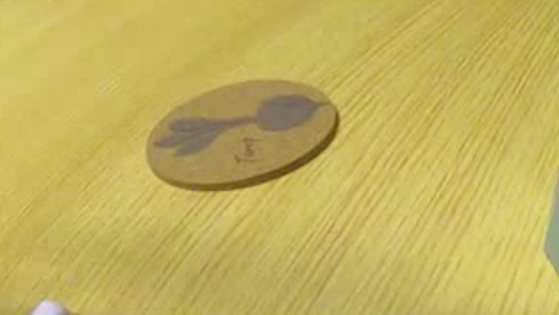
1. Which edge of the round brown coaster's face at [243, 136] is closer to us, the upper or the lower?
Lower.
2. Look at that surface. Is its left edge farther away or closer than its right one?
Farther away.
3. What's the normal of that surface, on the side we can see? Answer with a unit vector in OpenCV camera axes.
x=-0.19, y=-0.77, z=-0.60
